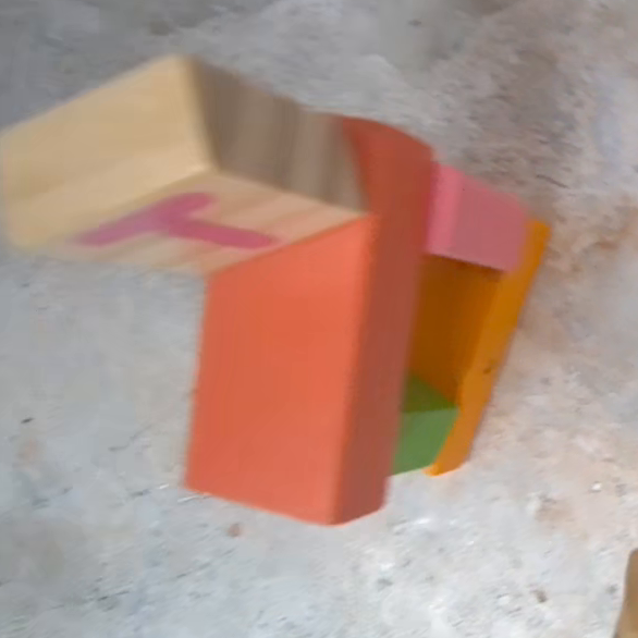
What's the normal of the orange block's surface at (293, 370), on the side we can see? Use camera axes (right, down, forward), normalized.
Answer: [-0.62, -0.02, -0.79]
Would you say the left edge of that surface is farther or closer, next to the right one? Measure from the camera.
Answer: farther
